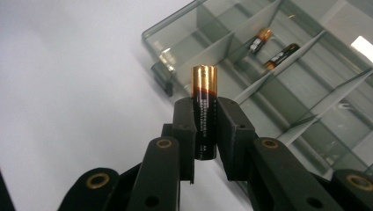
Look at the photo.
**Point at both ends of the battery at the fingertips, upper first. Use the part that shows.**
x=205, y=65 and x=206, y=159

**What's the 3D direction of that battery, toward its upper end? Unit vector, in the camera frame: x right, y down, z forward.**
x=-0.02, y=-1.00, z=-0.09

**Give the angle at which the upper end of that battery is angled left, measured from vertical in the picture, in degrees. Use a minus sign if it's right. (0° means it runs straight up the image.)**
1

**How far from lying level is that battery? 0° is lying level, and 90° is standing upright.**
22 degrees

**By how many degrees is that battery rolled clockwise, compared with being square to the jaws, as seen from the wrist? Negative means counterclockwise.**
-1

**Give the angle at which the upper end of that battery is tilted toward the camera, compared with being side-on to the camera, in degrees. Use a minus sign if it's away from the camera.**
8

